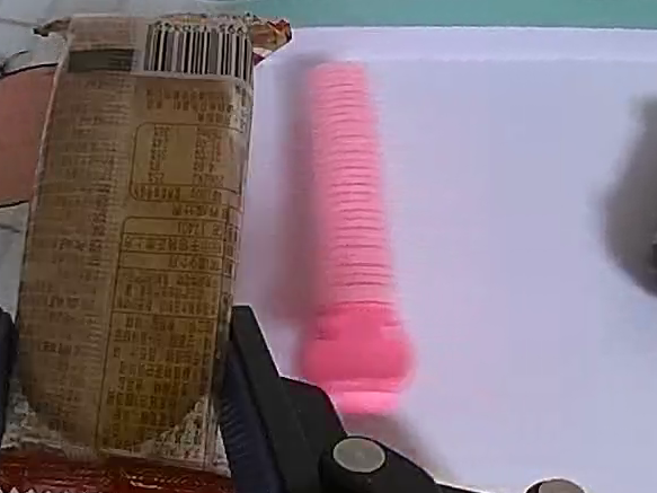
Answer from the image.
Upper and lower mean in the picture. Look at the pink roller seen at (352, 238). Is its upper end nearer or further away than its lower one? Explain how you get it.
Ends: upper (333, 62); lower (361, 415)
Axis, lower to upper (right, down, forward): x=-0.06, y=-0.89, z=0.45
Result: further away
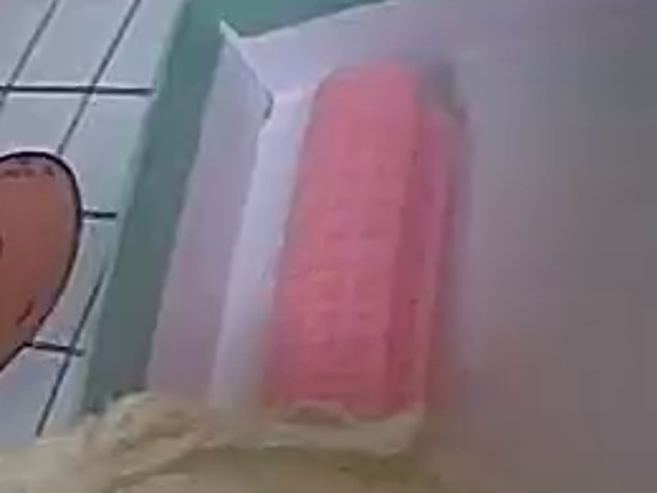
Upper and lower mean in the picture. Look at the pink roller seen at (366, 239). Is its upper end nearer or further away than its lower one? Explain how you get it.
Ends: upper (390, 63); lower (348, 416)
Axis, lower to upper (right, down, forward): x=0.11, y=-0.82, z=0.56
Result: further away
